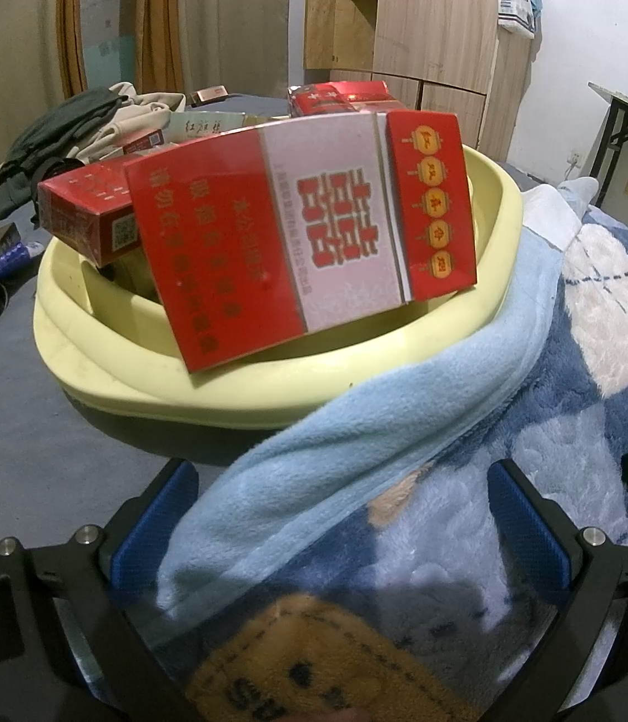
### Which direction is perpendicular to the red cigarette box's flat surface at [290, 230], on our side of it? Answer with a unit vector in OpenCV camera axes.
[0.30, 0.35, -0.89]

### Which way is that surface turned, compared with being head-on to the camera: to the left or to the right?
right

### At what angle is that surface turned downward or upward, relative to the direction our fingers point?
down by 7°

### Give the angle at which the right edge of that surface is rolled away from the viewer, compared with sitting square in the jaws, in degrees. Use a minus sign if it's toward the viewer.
21

